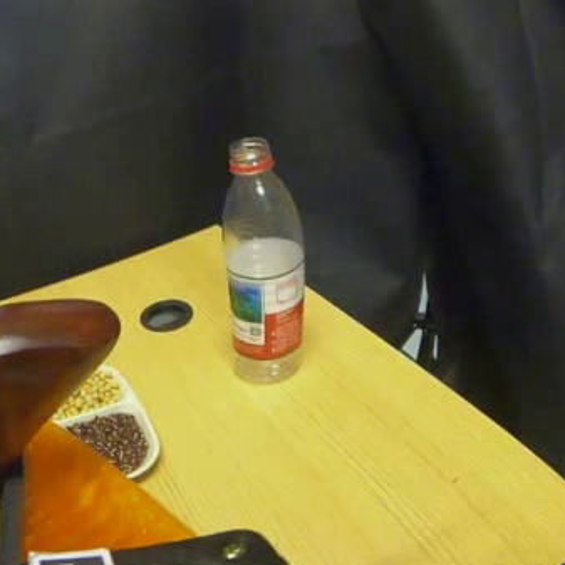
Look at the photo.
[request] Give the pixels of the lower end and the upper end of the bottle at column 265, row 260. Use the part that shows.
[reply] column 267, row 383 and column 249, row 137
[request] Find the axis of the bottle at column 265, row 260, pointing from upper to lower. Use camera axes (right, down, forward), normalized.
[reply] [0.06, 0.89, 0.45]
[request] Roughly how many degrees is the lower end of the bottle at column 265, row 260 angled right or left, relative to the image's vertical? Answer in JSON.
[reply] {"direction": "right", "degrees": 4}
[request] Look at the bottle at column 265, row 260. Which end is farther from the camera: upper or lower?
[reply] The lower end
